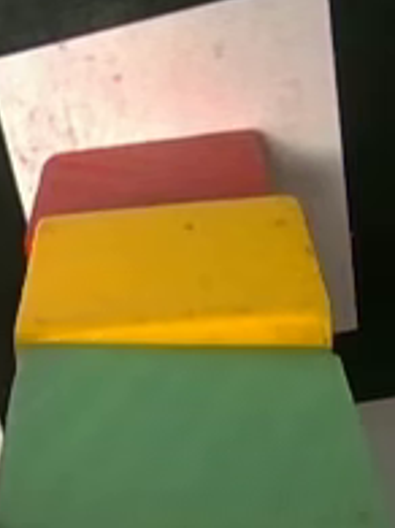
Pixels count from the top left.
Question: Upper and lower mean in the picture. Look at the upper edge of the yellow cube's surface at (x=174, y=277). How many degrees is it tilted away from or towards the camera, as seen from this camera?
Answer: 63 degrees away from the camera

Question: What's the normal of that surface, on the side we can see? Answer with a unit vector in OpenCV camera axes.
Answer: x=-0.04, y=-0.89, z=-0.45

